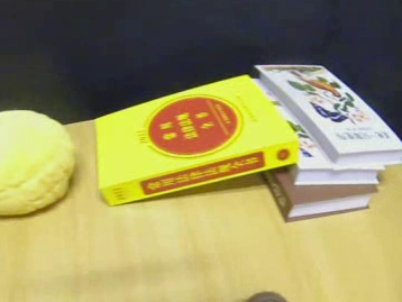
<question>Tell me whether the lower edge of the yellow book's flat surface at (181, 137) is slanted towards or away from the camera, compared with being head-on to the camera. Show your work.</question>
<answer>Normal (right, down, forward): [-0.21, -0.71, -0.67]
Result: Towards the camera.</answer>
